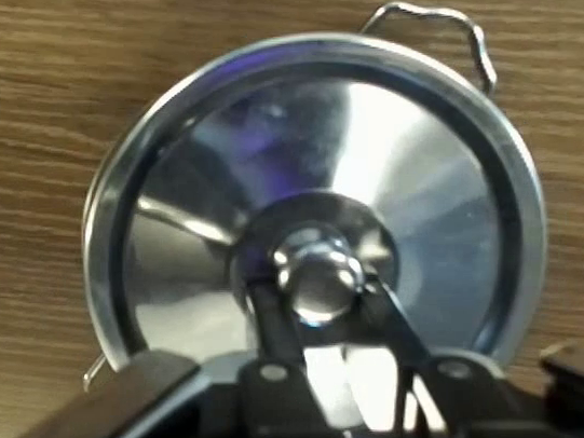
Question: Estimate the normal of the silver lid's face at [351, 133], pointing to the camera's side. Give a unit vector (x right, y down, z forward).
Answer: [0.09, 0.30, -0.95]

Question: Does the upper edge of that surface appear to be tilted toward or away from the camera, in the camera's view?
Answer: Toward.

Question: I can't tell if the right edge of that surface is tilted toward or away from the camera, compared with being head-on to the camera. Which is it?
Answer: Away.

